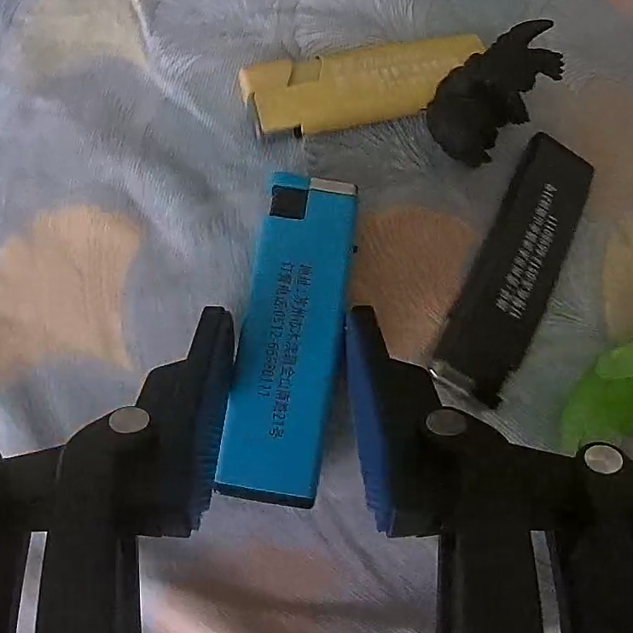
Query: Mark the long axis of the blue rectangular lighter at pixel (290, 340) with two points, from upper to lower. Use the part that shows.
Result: (312, 176) and (267, 502)
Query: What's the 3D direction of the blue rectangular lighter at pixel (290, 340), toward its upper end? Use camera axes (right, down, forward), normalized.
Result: x=0.11, y=-0.97, z=0.23
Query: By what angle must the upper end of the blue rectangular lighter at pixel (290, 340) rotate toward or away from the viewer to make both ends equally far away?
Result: Turn it 11 deg toward the viewer
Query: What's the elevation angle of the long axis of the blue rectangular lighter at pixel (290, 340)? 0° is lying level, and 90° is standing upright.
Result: 5 deg
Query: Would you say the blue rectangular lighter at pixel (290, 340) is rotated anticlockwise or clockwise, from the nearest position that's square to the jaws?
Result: Clockwise
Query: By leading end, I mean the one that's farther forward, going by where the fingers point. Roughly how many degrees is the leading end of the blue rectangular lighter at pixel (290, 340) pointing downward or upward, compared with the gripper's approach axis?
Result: 48 deg up
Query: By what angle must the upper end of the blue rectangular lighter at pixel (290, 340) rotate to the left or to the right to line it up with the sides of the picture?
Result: Turn it 8 deg left
